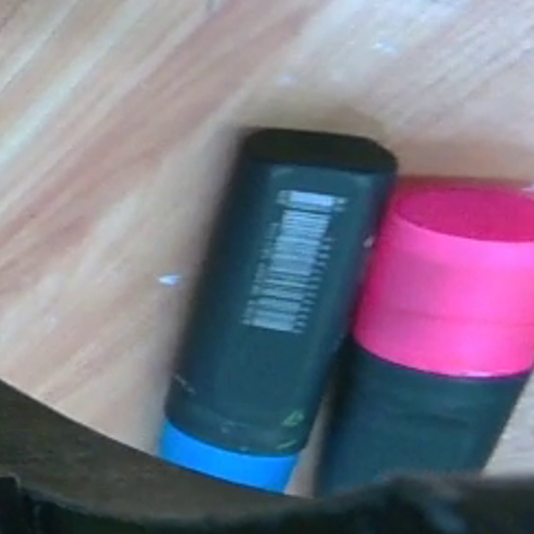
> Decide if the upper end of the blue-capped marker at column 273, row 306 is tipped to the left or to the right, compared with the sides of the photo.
right
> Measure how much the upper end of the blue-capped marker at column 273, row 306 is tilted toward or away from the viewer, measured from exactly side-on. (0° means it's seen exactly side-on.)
40° toward
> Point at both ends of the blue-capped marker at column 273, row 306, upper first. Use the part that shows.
column 324, row 130 and column 222, row 481
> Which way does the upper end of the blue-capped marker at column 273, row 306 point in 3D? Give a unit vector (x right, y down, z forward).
x=0.20, y=-0.78, z=-0.59
